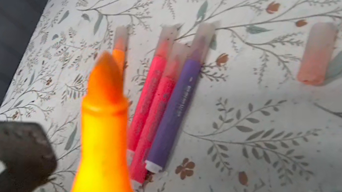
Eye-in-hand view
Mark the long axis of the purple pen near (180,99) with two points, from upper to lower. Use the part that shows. (208,22) and (153,172)
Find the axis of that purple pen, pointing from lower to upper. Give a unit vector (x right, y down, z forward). [0.34, -0.88, 0.32]
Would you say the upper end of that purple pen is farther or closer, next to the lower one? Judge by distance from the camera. farther
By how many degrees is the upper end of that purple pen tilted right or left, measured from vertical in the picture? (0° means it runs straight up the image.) right by 20°
